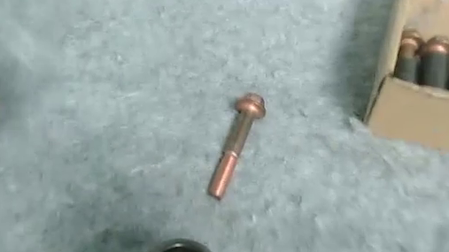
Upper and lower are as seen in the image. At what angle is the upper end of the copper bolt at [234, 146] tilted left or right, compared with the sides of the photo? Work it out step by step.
Ends: upper [255, 94]; lower [213, 197]
Result: 22° right.
